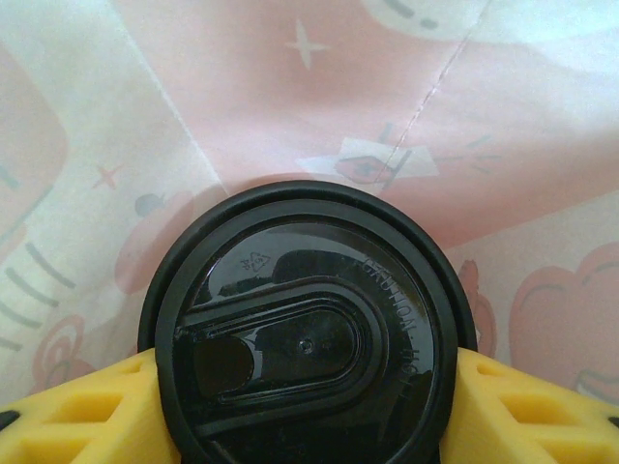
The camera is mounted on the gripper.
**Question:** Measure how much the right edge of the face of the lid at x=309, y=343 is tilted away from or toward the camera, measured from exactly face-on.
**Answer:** 2 degrees away

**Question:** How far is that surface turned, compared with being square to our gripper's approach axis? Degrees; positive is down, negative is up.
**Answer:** -40

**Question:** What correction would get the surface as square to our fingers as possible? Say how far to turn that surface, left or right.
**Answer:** turn it 4 degrees left

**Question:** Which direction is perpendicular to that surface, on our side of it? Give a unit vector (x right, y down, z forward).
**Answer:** (0.04, -0.24, -0.97)

